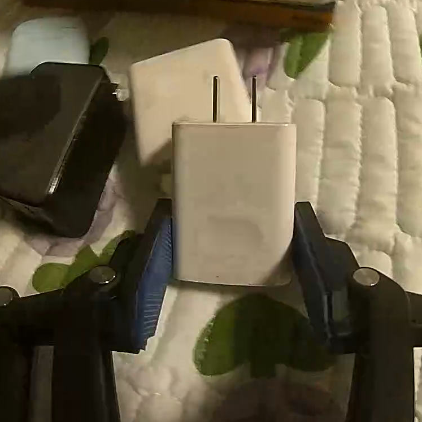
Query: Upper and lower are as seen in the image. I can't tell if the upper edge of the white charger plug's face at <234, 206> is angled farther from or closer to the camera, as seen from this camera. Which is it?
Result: Closer
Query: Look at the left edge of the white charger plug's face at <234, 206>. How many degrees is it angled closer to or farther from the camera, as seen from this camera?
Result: Farther by 8 deg
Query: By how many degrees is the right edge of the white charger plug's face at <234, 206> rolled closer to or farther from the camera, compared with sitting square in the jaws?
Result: Closer by 8 deg
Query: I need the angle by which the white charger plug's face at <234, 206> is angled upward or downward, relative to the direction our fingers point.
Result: Up by 19 deg
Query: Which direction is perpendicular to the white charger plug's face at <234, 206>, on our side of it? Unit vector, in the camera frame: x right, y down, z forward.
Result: [-0.20, 0.18, -0.96]
